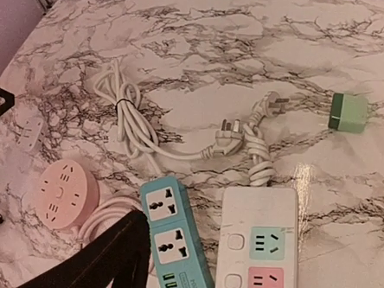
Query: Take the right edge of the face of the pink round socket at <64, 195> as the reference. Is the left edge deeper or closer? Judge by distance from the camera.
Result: deeper
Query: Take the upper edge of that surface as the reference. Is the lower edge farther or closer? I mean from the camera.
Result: closer
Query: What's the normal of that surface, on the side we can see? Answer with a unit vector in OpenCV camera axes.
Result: [-0.31, -0.42, -0.85]
